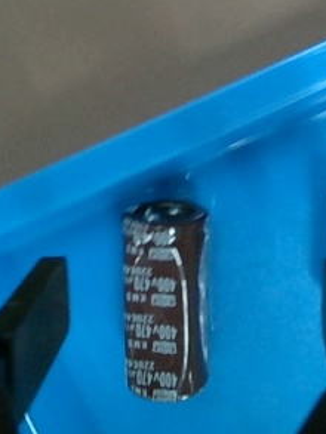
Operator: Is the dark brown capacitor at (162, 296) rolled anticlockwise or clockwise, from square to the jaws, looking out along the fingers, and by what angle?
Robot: 0°
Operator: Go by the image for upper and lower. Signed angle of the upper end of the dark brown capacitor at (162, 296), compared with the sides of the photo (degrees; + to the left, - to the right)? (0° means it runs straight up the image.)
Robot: 2
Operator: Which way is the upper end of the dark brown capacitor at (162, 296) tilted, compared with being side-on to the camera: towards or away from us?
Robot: towards
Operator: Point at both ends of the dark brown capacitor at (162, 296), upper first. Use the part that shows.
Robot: (158, 202) and (166, 401)
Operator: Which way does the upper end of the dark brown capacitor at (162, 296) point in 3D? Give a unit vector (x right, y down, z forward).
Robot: (-0.05, -0.94, -0.35)
